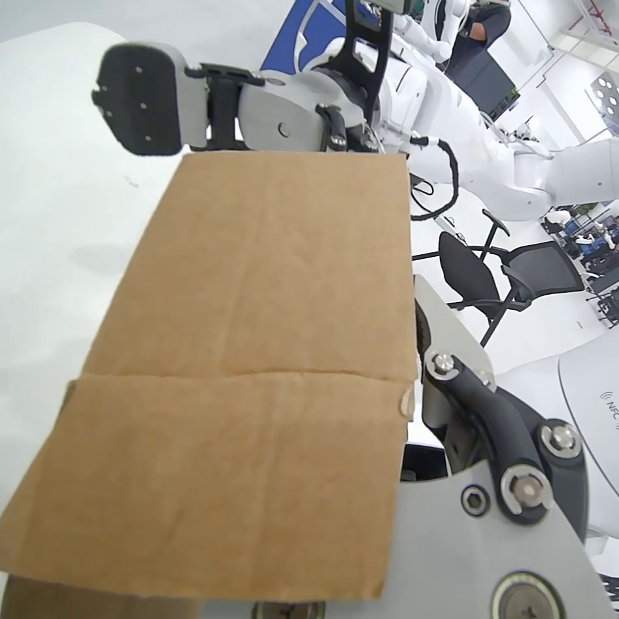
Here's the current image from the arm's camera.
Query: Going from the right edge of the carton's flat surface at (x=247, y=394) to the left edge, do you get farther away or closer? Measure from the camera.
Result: Farther away
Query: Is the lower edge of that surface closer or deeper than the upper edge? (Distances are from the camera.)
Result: Closer
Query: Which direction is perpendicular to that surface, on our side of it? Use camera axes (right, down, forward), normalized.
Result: x=-0.18, y=-0.52, z=-0.83
